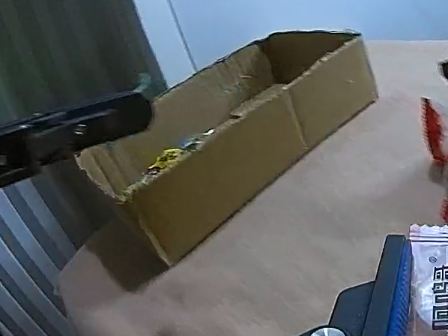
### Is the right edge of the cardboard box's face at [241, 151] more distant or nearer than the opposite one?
More distant

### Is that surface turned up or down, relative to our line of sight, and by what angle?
15 degrees down

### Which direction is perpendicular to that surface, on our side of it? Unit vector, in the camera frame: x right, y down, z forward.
x=0.51, y=0.24, z=-0.82

